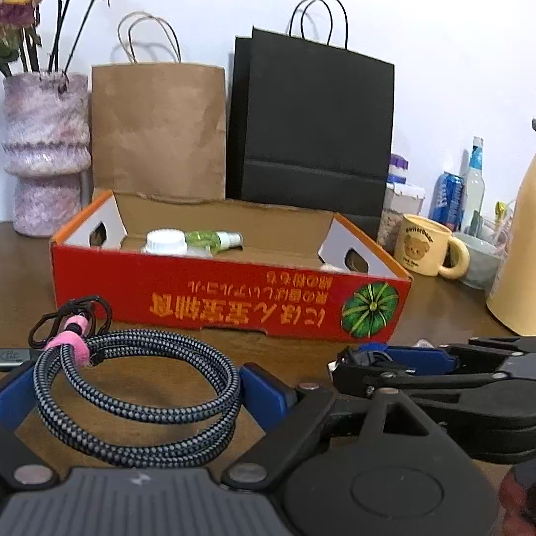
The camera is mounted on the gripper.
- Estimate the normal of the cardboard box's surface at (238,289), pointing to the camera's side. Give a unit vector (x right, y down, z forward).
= x=0.16, y=0.44, z=-0.88
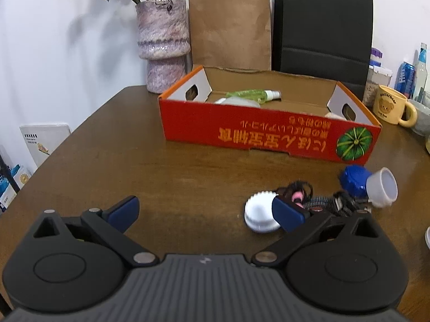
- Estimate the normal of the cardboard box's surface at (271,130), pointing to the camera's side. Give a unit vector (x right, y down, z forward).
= x=-0.22, y=0.64, z=-0.73
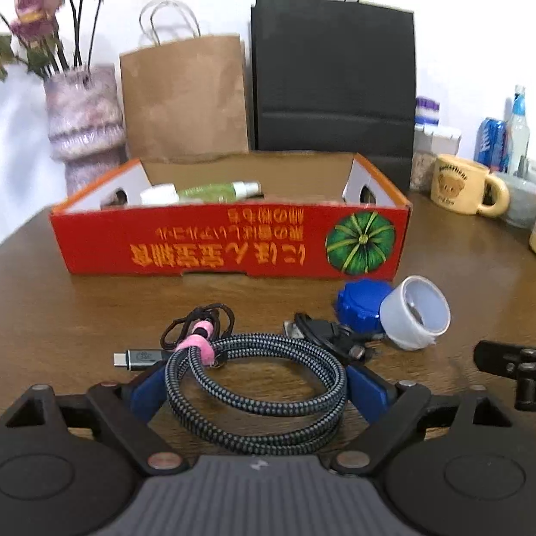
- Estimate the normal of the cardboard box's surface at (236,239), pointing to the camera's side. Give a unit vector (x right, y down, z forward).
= x=-0.05, y=0.55, z=-0.83
